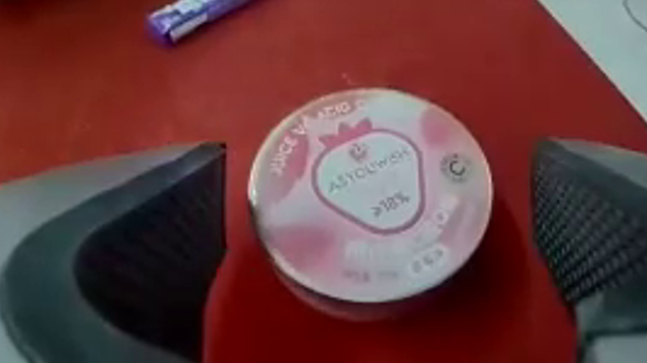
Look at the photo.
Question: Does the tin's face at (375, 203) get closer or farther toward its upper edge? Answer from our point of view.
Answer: farther

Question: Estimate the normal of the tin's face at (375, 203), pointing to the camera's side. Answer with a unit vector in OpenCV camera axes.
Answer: (-0.10, -0.43, -0.90)

